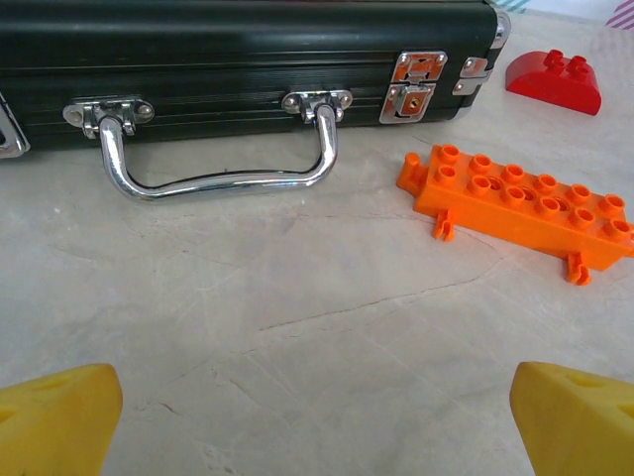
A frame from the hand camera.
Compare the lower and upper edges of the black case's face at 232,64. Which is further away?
Lower.
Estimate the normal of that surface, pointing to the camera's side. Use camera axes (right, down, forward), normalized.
x=0.28, y=0.72, z=-0.63
